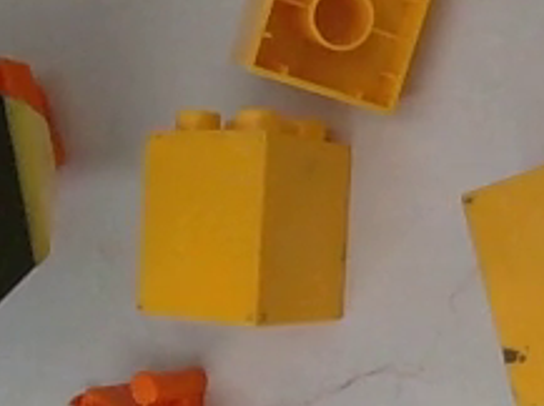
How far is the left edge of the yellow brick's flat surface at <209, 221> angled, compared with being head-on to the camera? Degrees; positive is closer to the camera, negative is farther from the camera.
-39
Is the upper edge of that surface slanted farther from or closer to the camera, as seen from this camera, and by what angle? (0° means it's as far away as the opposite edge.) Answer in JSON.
{"direction": "farther", "degrees": 3}
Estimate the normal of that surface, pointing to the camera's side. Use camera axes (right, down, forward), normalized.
x=-0.59, y=-0.06, z=-0.81
